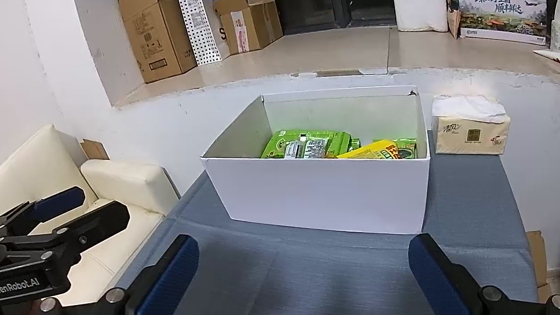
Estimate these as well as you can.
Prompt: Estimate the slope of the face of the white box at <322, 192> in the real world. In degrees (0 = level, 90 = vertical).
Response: 89°.

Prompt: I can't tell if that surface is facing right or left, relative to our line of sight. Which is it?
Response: Left.

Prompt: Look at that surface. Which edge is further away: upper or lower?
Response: Lower.

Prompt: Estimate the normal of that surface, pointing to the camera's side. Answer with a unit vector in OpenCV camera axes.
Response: (-0.33, 0.60, -0.73)

